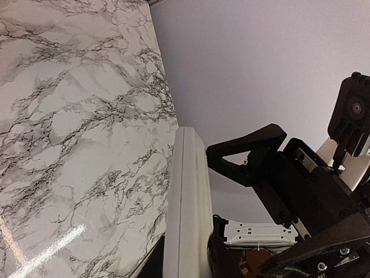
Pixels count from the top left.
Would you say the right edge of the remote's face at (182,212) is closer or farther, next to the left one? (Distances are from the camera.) Closer
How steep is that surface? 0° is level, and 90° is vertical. 78°
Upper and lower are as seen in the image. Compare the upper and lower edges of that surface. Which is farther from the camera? The upper edge
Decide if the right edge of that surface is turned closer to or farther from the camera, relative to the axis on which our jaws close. Closer to the camera
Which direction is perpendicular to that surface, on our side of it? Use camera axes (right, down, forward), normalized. x=-0.18, y=-0.81, z=-0.55
